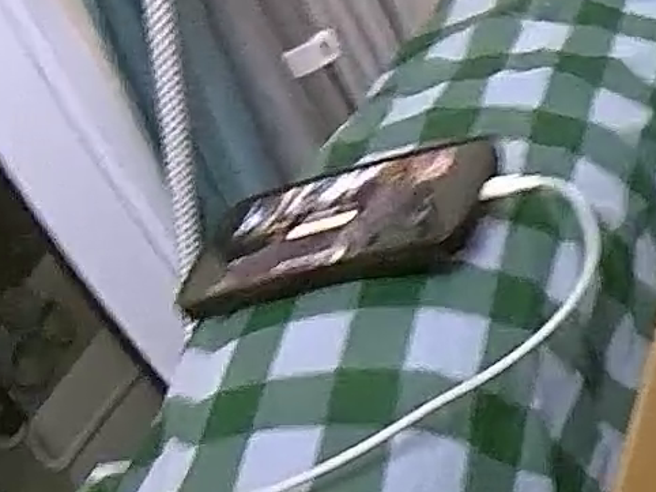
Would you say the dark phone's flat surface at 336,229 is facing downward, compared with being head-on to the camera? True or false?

False.

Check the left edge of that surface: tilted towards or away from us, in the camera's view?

Away from us.

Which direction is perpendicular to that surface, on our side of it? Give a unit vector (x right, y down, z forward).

x=-0.45, y=-0.75, z=-0.49

